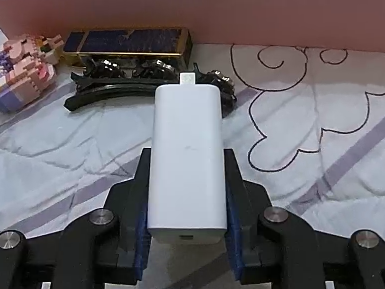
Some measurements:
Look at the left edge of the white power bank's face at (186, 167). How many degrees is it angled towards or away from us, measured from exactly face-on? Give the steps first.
Normal (right, down, forward): (-0.05, -0.41, -0.91)
Result: 4 degrees away
